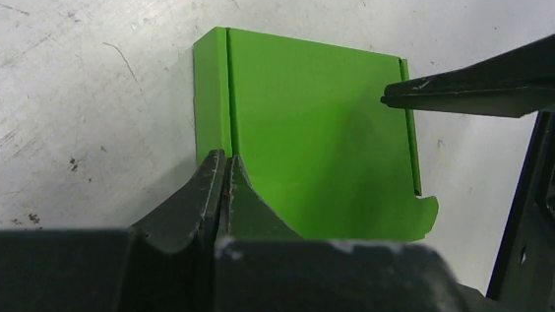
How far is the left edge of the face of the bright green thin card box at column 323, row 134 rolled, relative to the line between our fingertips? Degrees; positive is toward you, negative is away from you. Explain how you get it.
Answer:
Normal (right, down, forward): [0.61, -0.09, -0.78]
Line between the fingertips: [1.00, 0.00, 0.09]
Result: 33
